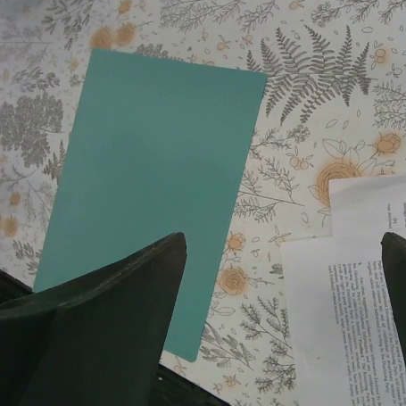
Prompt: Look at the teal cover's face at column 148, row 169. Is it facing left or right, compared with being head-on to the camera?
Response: Left

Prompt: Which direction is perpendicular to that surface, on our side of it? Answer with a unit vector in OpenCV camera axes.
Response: x=-0.57, y=-0.07, z=-0.82

